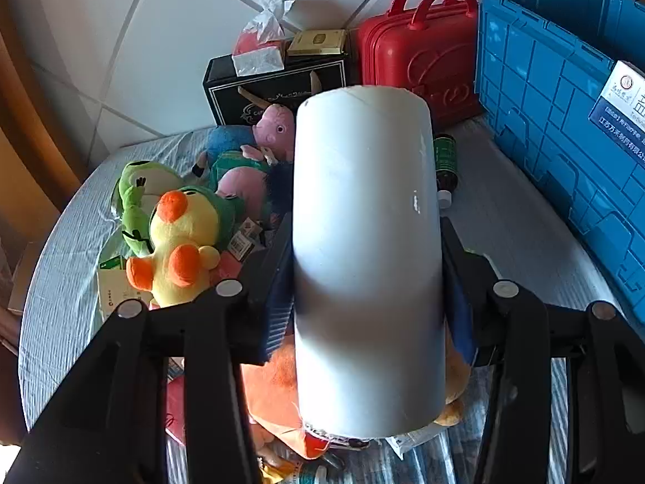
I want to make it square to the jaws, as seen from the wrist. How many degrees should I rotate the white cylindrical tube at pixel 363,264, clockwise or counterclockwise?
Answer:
Turn it clockwise by 3°
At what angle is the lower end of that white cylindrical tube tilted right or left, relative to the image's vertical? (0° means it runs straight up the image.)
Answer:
Right by 2°
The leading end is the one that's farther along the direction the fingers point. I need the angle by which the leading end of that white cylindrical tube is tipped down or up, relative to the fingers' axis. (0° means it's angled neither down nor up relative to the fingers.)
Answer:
Up by 57°
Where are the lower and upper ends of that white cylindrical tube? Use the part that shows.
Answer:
370,438 and 357,86
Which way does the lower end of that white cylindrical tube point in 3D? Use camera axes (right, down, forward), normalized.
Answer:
x=0.02, y=1.00, z=0.00
